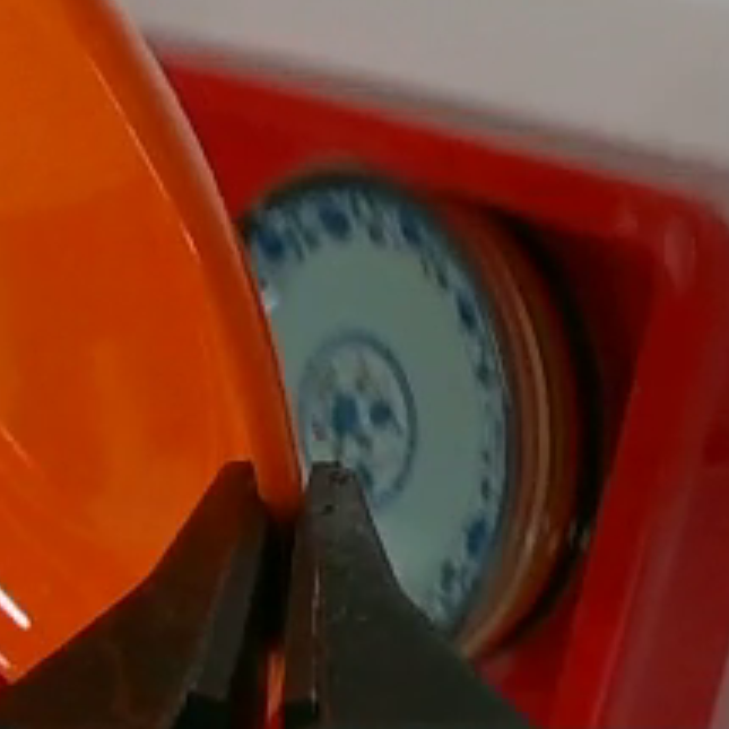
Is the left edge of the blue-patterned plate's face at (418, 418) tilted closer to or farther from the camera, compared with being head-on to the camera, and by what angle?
51° farther
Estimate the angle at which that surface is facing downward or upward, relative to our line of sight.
6° down
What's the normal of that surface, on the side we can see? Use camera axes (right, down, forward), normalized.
[-0.80, 0.04, -0.60]
